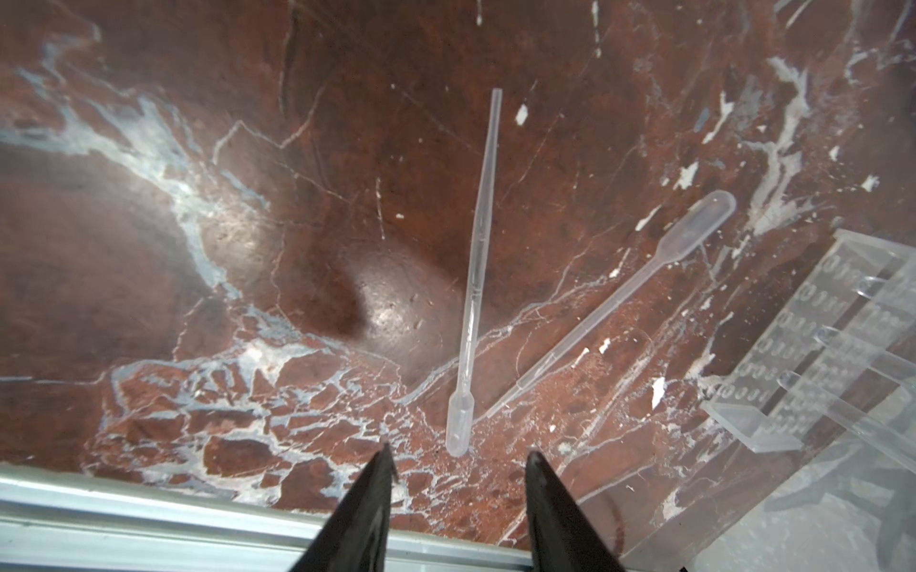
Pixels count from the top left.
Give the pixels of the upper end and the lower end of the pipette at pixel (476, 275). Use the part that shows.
(497, 88) and (455, 456)
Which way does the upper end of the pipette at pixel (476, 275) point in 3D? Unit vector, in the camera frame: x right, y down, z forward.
[0.08, -0.88, -0.46]
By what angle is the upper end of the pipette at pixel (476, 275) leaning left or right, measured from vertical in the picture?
6° right
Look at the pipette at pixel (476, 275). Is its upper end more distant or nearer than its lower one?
nearer
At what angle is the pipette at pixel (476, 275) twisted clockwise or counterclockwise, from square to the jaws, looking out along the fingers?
4° clockwise
